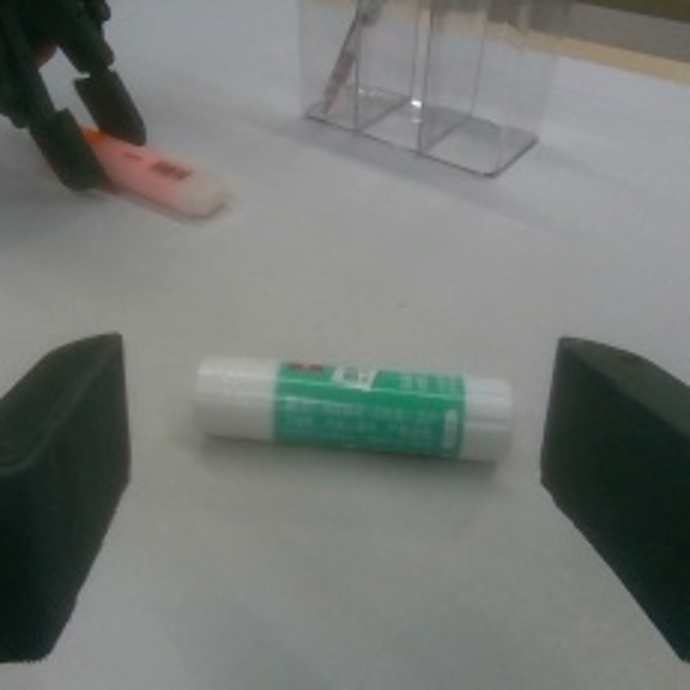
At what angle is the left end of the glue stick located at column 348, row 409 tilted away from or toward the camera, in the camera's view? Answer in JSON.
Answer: {"direction": "away", "degrees": 1}
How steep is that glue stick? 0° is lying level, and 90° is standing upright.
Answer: 1°
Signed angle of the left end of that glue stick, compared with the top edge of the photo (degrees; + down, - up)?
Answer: -6
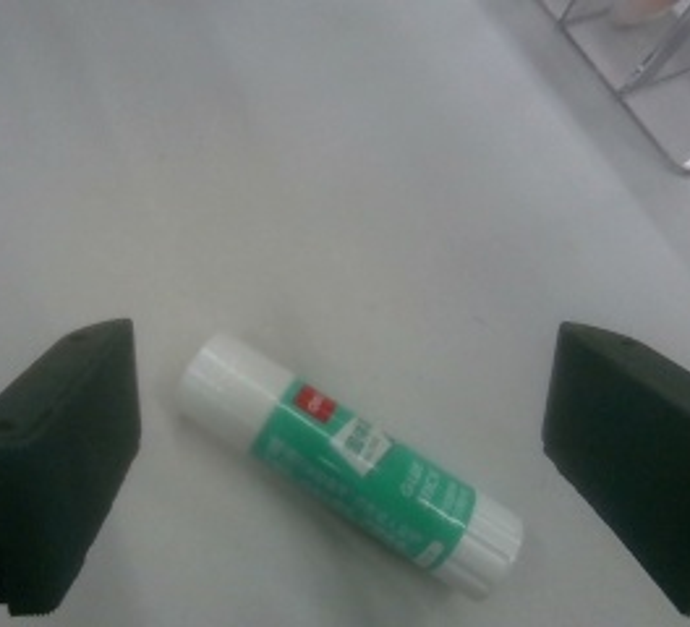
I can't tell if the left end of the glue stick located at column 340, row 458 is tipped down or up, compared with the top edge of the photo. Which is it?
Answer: up
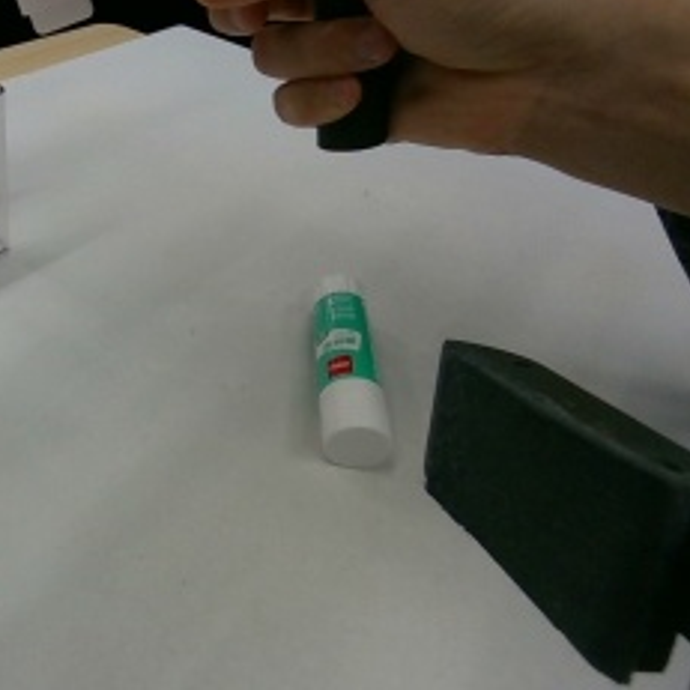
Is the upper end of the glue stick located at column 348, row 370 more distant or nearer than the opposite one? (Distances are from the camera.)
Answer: more distant
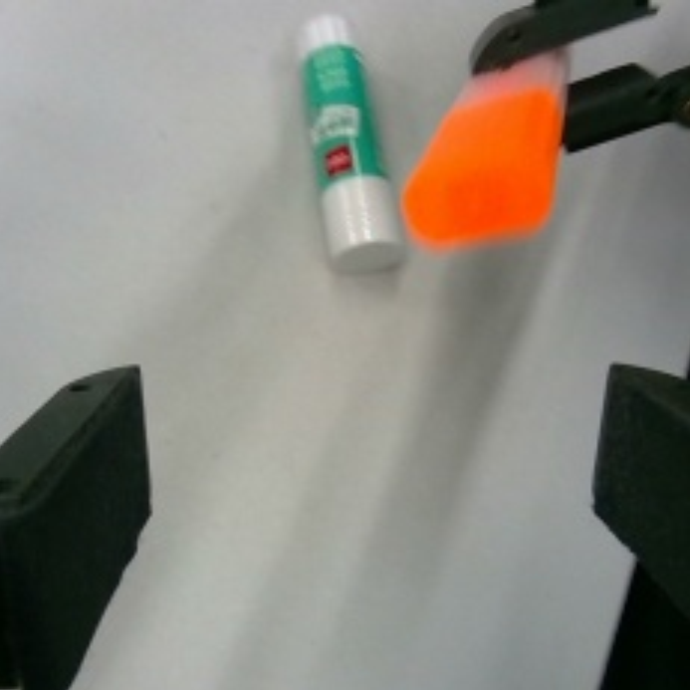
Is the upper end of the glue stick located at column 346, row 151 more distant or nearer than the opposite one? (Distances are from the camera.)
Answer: more distant
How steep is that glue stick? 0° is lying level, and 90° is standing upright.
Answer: 0°
